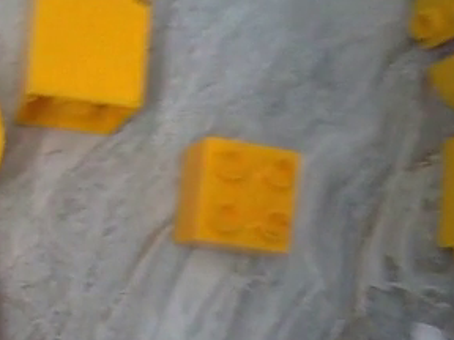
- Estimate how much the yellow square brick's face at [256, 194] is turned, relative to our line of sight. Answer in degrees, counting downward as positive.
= -9
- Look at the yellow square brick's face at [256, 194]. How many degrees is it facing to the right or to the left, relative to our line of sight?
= right by 29°
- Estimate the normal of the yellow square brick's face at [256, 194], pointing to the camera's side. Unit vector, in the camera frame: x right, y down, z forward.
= [0.44, -0.18, -0.88]
